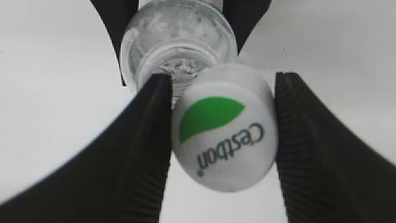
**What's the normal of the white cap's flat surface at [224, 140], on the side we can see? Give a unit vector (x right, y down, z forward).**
x=-0.20, y=0.26, z=-0.95

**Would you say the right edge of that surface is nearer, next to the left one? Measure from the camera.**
Yes

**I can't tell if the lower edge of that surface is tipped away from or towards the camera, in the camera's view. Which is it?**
Away from the camera

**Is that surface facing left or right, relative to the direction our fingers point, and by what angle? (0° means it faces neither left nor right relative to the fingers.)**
Left by 10 degrees

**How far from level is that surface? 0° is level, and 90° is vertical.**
11 degrees

